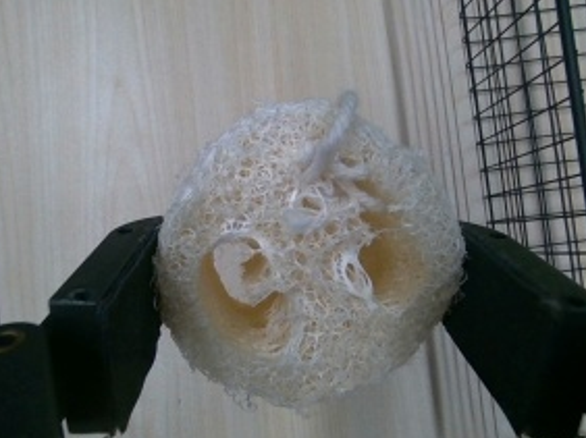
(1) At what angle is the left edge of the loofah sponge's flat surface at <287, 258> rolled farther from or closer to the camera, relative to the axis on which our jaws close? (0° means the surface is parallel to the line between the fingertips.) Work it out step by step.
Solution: Normal (right, down, forward): x=0.10, y=0.19, z=-0.98
Line between the fingertips: x=1.00, y=0.00, z=0.08
Result: 1° closer to the camera
